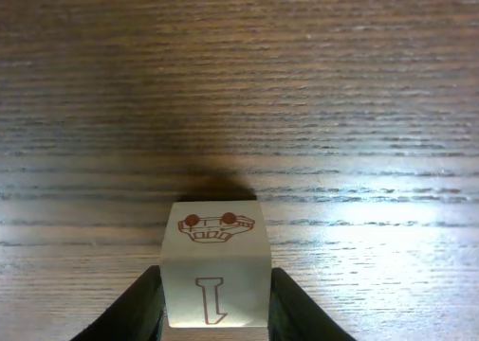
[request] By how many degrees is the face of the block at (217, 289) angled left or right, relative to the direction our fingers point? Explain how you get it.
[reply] Normal (right, down, forward): [0.06, 0.32, -0.95]
Fingers: [-0.07, -0.42, 0.91]
Result: 0 degrees
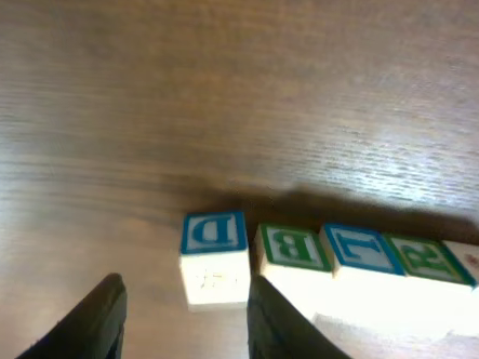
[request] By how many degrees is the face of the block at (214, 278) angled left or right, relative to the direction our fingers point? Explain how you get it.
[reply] Normal (right, down, forward): [0.11, 0.49, -0.87]
Fingers: [-0.13, -0.46, 0.88]
Result: 1 degree left
